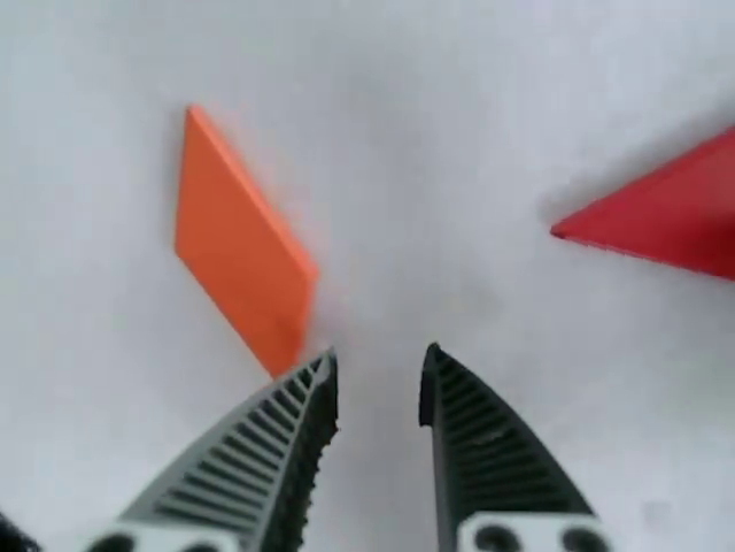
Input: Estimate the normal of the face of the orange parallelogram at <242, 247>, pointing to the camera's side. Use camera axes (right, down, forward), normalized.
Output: (-0.14, 0.37, -0.92)
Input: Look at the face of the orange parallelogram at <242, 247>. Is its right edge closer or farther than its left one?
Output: closer
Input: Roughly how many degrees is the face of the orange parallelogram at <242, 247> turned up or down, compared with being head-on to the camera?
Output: down by 20 deg
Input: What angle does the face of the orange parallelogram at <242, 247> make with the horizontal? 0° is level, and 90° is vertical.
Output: 7 deg
